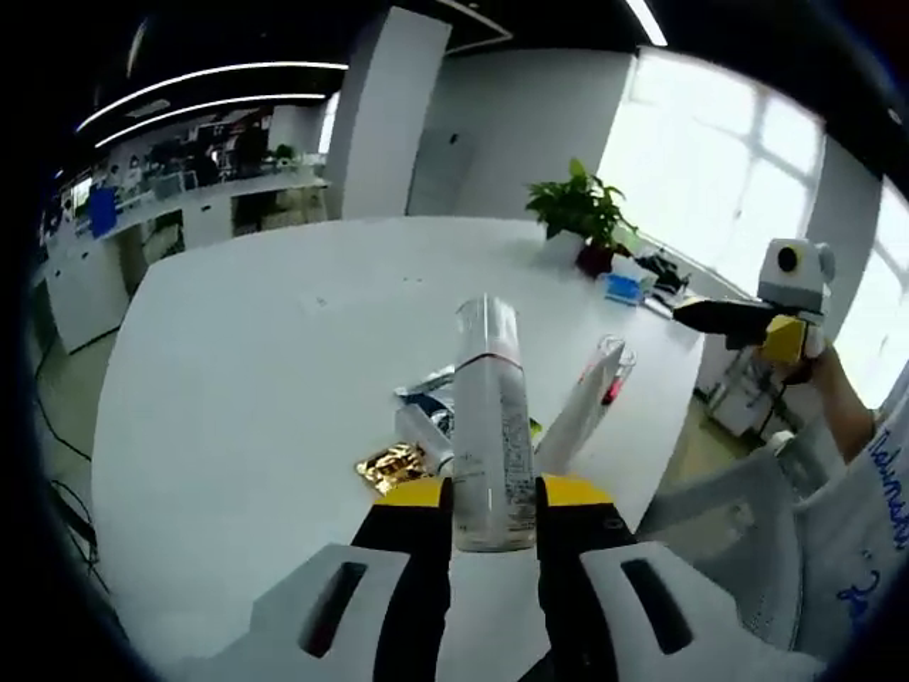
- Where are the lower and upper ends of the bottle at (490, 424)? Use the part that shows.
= (492, 551) and (487, 296)
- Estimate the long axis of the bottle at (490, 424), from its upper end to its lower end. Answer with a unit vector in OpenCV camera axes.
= (-0.05, 0.79, -0.61)
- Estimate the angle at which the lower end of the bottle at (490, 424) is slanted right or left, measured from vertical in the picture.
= right by 1°
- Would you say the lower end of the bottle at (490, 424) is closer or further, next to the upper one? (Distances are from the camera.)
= closer
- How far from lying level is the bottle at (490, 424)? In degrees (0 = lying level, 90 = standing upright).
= 18°
